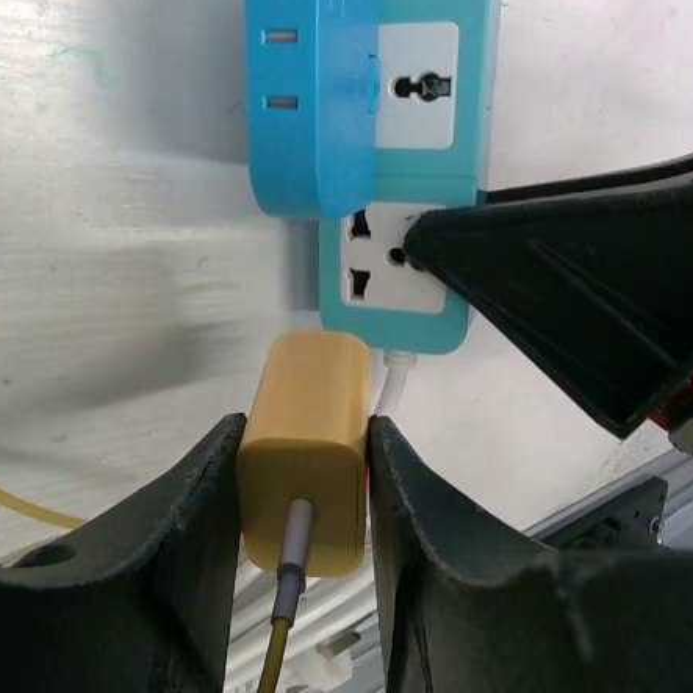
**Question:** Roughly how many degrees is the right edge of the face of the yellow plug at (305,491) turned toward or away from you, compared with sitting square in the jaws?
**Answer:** Toward me by 3 degrees.

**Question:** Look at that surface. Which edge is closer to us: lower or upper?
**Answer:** The upper edge.

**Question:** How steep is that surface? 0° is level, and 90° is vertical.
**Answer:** 41 degrees.

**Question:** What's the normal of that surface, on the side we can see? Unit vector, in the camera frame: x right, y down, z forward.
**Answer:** [-0.04, 0.36, -0.93]

